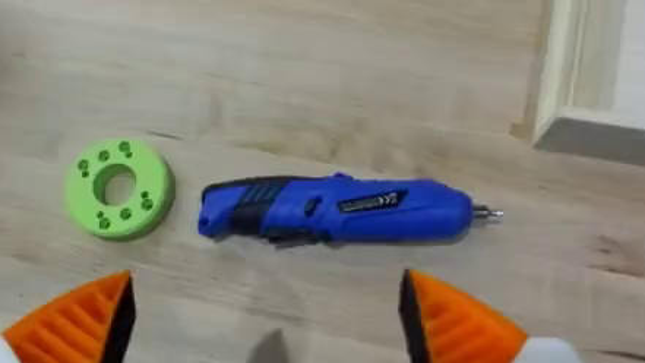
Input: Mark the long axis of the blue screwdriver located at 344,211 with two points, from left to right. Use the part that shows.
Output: 199,207 and 502,215
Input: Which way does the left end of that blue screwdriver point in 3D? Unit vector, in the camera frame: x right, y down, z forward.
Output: (-1.00, -0.03, 0.05)
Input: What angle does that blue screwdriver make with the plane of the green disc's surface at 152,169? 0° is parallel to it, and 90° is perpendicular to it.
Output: 2 deg
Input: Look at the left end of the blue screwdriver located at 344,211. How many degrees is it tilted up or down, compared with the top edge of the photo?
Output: up by 2 deg
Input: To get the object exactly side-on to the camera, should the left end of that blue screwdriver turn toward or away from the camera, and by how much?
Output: 0 deg
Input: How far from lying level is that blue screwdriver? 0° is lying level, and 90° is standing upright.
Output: 1 deg
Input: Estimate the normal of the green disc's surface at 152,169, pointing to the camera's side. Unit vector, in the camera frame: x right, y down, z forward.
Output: (-0.01, -0.36, -0.93)
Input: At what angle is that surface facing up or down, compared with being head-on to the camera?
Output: up by 23 deg
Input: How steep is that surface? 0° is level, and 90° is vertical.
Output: 0 deg
